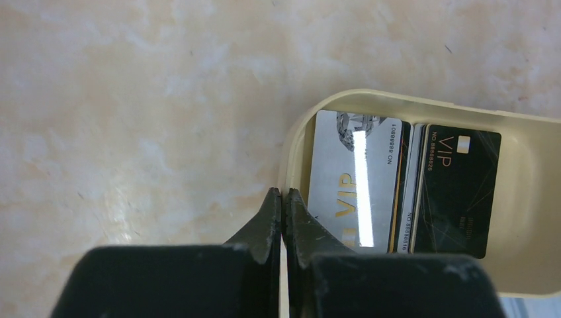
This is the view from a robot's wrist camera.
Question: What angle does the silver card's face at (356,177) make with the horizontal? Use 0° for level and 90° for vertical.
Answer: 2 degrees

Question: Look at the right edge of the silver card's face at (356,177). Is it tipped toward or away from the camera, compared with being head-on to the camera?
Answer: Away from the camera

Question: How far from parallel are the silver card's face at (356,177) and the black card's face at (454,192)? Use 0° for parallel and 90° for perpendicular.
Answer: 1 degree

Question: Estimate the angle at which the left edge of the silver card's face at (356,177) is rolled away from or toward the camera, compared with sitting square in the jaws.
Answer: Toward the camera by 8 degrees

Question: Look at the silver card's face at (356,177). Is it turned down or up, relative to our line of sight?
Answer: Down

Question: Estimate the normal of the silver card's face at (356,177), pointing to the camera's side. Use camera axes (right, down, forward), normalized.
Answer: [0.12, 0.08, -0.99]

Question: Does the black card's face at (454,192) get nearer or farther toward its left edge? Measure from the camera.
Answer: Nearer

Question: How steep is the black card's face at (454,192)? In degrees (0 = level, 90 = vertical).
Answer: 1 degree

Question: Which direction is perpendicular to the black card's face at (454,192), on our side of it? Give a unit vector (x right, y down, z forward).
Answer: [0.13, 0.06, -0.99]

